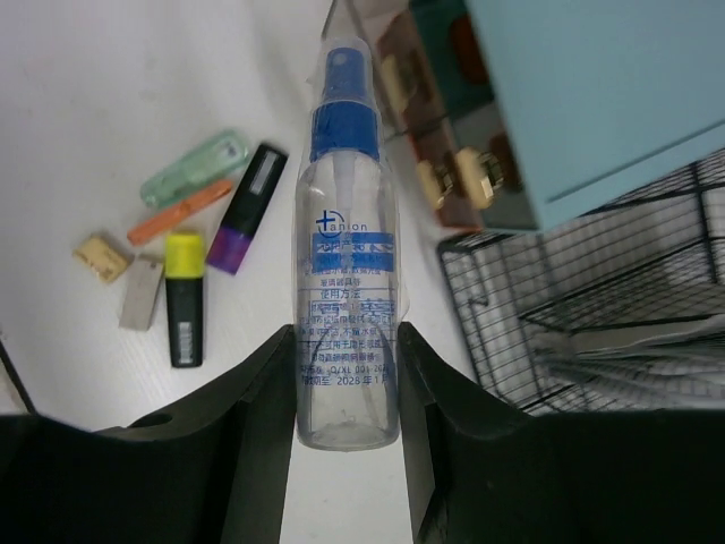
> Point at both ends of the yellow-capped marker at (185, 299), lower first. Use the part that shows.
(184, 367) and (185, 232)
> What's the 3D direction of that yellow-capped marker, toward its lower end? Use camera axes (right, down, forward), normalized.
[-0.06, 0.99, 0.12]
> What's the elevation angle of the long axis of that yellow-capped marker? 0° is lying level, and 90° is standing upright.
1 degree
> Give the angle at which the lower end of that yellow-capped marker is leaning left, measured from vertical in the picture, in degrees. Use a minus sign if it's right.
0
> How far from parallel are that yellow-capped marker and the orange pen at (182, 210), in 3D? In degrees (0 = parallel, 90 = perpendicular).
56 degrees
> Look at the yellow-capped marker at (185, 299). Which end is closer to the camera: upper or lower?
upper
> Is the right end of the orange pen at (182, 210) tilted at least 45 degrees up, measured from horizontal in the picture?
no
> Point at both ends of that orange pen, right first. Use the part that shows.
(231, 182) and (129, 241)
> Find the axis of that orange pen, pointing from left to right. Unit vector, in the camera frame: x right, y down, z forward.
[0.79, -0.55, 0.27]
